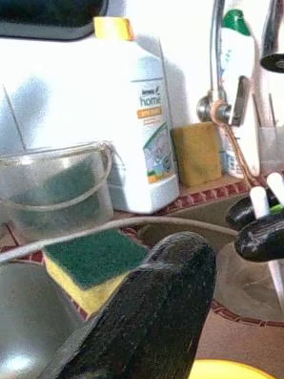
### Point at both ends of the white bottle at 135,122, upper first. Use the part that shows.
122,17 and 147,213

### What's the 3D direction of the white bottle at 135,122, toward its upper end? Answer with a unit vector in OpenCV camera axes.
(-0.10, -0.96, -0.27)

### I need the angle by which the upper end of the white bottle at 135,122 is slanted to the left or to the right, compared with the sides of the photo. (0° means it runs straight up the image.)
7 degrees to the left

